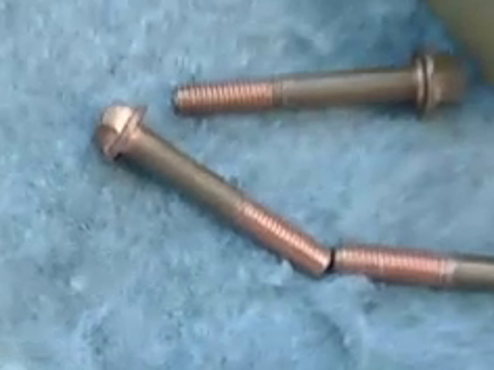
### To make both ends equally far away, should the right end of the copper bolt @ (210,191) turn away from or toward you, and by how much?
turn it toward me by 8 degrees

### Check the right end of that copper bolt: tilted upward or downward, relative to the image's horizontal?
down

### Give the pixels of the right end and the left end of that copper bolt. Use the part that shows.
(329,268) and (99,120)

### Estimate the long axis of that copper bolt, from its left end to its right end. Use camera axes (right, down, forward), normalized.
(0.82, 0.55, 0.16)

